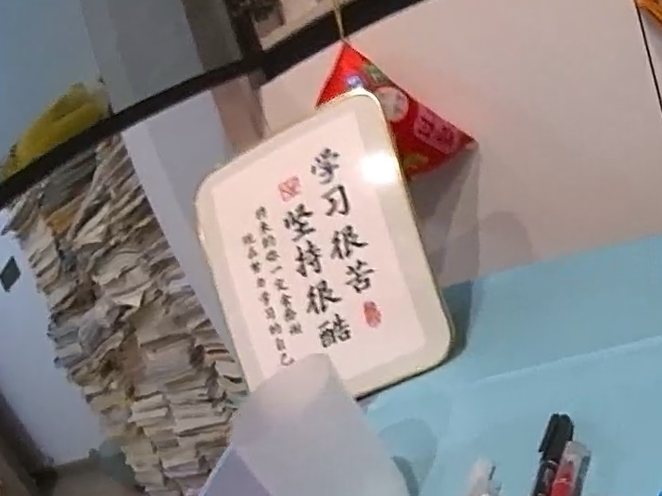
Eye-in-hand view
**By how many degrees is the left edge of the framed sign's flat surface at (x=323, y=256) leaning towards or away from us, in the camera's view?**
24° away from us

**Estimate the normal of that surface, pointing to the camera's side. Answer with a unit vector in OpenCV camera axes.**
x=-0.39, y=-0.08, z=-0.91

